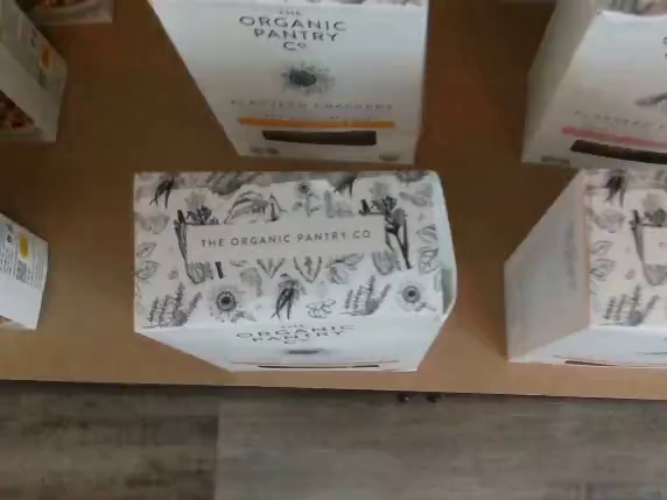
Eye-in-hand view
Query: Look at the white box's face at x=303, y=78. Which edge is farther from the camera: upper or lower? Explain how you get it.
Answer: Normal (right, down, forward): x=-0.04, y=0.97, z=-0.26
Result: The lower edge
